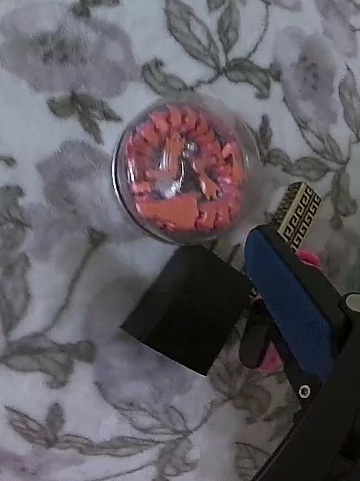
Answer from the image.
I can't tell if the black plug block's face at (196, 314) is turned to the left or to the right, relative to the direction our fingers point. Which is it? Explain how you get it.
Normal (right, down, forward): (0.44, -0.05, -0.90)
Fingers: (-0.23, -0.55, 0.80)
Result: right

